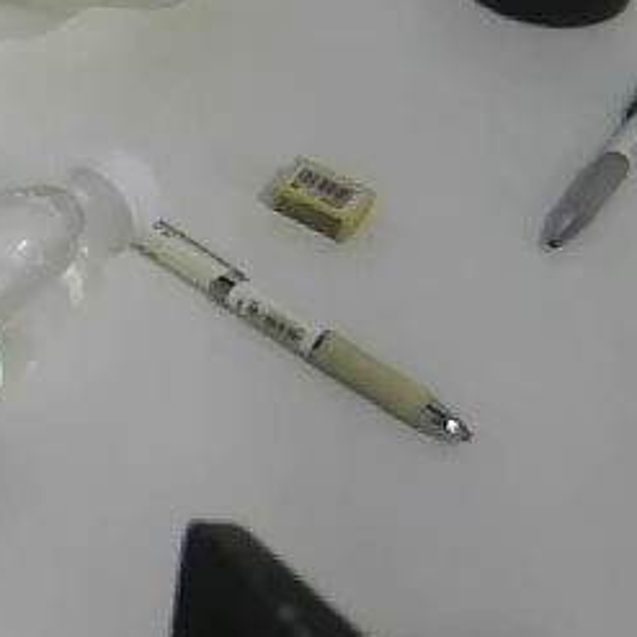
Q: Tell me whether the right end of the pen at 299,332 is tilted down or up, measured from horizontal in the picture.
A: Down.
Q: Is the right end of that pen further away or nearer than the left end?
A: Nearer.
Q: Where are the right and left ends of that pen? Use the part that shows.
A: 468,440 and 144,233
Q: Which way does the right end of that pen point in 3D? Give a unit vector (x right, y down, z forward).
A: (0.82, 0.54, -0.20)
